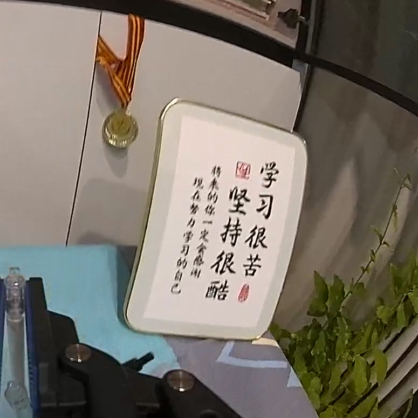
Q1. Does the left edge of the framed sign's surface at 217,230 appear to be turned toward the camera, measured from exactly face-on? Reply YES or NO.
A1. YES

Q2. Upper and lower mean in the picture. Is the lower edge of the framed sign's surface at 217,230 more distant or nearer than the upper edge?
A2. more distant

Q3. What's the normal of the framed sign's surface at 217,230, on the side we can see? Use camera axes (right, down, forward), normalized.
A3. (0.40, 0.10, -0.91)

